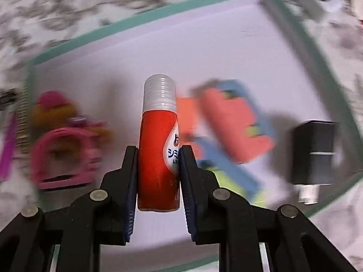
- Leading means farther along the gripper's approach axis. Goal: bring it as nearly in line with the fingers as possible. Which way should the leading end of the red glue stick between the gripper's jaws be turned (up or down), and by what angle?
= turn it down by 44 degrees
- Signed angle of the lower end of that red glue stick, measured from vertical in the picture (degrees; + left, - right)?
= 0
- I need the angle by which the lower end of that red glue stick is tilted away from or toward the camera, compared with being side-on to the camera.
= toward the camera by 21 degrees
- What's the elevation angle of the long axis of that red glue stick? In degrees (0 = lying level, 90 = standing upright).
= 9 degrees
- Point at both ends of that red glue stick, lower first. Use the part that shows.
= (159, 212) and (158, 74)
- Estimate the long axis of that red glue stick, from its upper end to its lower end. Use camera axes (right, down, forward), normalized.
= [0.05, 0.93, -0.36]
